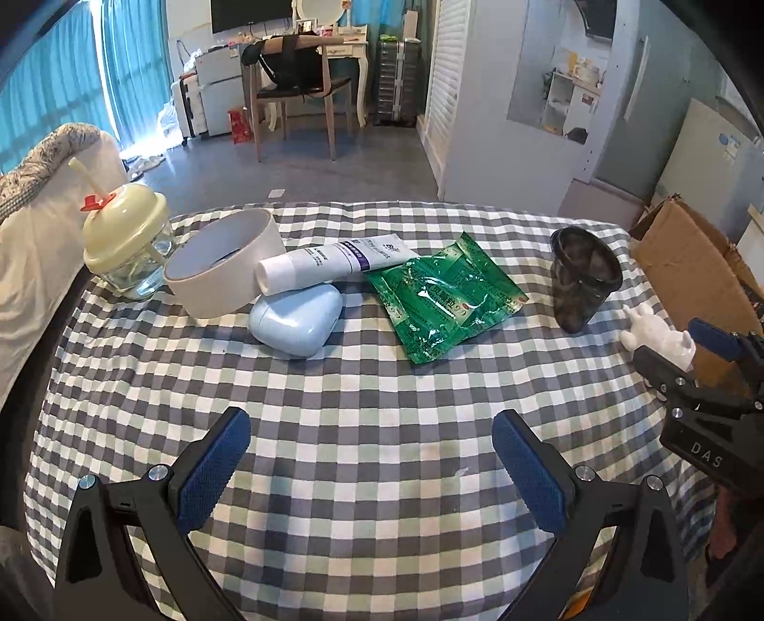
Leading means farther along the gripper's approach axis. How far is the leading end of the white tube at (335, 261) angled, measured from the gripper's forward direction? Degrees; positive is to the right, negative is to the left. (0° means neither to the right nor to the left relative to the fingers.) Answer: 45
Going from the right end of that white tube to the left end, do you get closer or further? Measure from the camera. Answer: Closer.
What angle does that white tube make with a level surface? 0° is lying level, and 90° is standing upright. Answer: 19 degrees.
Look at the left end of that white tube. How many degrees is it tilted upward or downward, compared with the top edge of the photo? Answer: 13 degrees downward.
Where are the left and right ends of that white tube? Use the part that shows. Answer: (256, 282) and (416, 244)
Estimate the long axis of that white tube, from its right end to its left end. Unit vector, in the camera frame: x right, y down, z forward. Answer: [-0.67, 0.28, -0.69]
